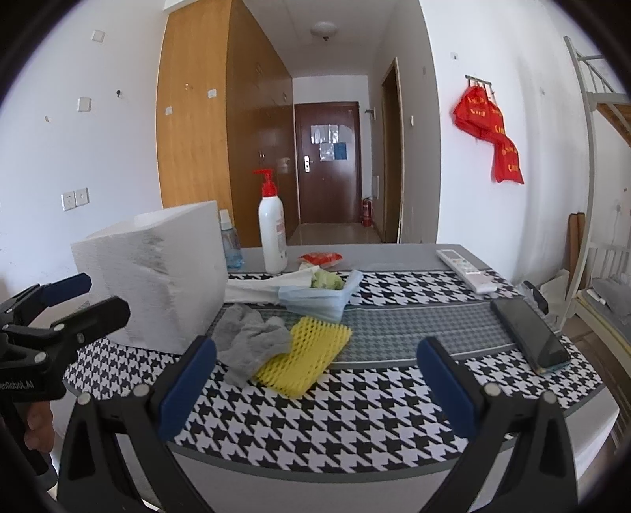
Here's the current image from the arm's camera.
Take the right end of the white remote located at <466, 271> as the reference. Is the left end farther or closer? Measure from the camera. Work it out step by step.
Ends: left <438, 247>; right <493, 295>
Axis, right to left (right, down, forward): x=0.02, y=-0.36, z=0.93
Result: Farther
